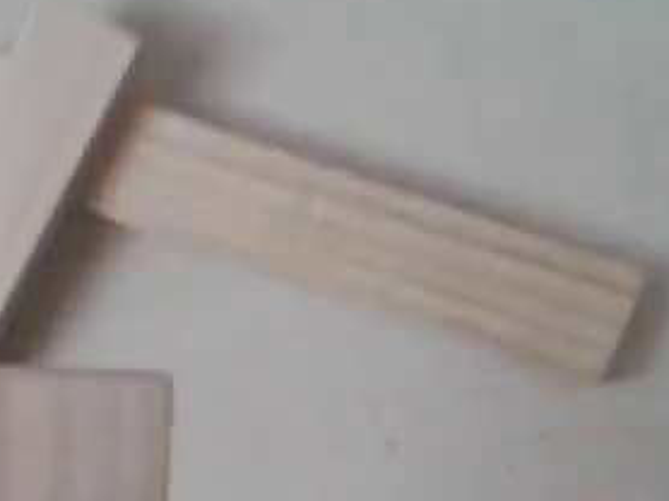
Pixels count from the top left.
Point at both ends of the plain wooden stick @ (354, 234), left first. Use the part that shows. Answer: (99, 150) and (628, 322)
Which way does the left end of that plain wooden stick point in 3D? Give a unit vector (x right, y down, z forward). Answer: x=-0.94, y=-0.33, z=0.07
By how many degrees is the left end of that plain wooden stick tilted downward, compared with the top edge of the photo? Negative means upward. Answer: -18
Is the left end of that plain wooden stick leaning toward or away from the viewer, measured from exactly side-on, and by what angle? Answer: 4° away
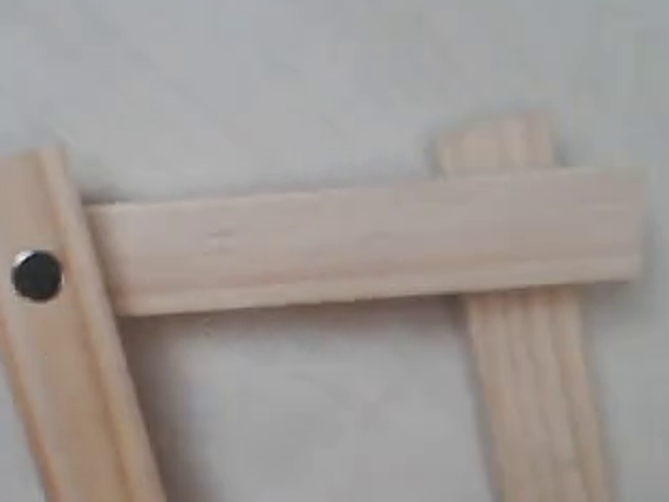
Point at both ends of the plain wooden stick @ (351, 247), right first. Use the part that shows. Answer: (643, 222) and (92, 269)
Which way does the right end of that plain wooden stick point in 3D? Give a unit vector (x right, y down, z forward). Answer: x=0.96, y=-0.07, z=0.27
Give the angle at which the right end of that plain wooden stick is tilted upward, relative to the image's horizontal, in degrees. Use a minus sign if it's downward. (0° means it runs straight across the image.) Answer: 5
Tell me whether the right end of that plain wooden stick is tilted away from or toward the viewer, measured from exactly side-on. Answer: away
